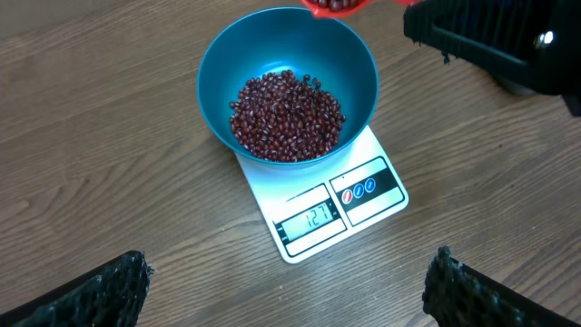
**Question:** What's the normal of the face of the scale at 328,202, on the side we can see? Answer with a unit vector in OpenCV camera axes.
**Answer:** (0.03, -0.23, -0.97)

